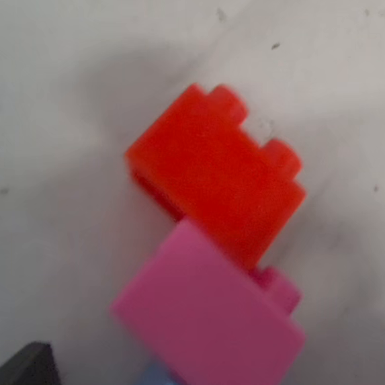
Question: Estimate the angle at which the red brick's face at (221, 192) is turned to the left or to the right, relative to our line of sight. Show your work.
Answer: Normal (right, down, forward): [0.06, -0.09, -0.99]
Result: To the right by 7 deg.

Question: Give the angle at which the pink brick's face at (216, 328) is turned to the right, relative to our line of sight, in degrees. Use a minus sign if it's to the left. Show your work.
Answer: Normal (right, down, forward): [0.06, -0.07, -1.00]
Result: 6

